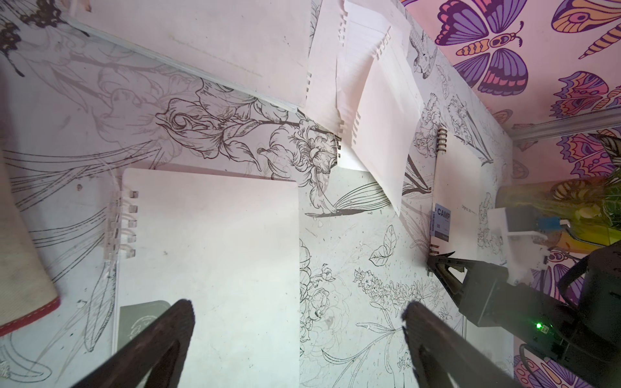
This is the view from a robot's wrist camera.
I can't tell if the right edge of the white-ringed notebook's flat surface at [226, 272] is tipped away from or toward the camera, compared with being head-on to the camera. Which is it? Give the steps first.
Normal (right, down, forward): (0.58, -0.08, -0.81)
Result: away
